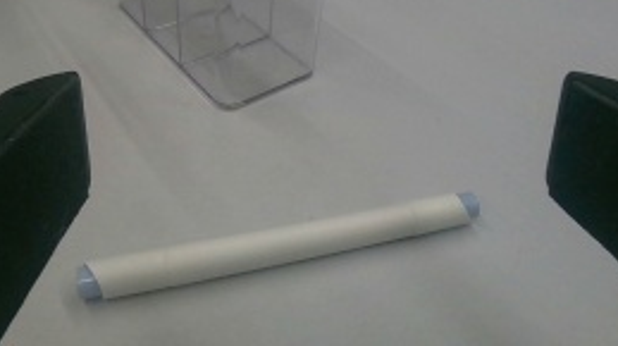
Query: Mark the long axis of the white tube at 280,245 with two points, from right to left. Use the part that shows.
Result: 479,206 and 77,284
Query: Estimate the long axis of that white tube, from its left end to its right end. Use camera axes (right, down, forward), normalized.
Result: [0.94, -0.16, 0.29]
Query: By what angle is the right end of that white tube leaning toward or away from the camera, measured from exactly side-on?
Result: away by 14 degrees
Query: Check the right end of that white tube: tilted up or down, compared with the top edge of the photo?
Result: up
